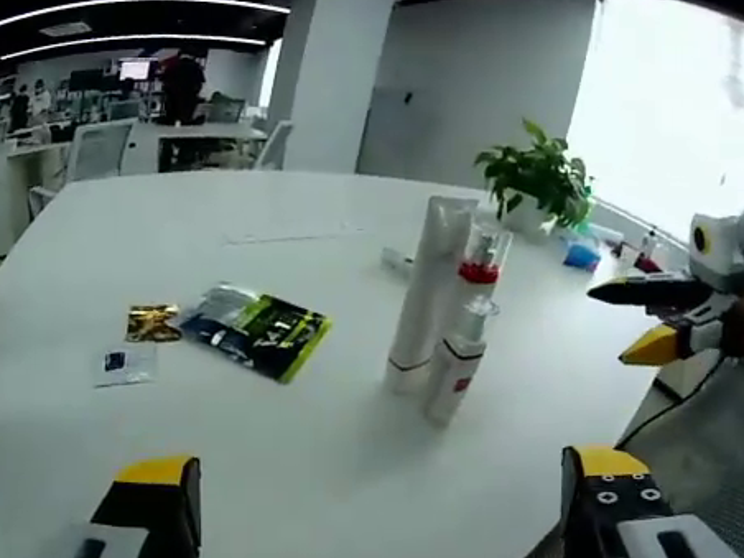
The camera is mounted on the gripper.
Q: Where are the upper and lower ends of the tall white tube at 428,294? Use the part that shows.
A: 457,194 and 398,393
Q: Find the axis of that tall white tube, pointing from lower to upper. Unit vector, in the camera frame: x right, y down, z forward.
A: x=0.19, y=-0.89, z=-0.43
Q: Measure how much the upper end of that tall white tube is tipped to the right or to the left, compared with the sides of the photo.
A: Right by 17°
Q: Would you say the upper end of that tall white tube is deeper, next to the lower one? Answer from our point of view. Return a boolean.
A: False
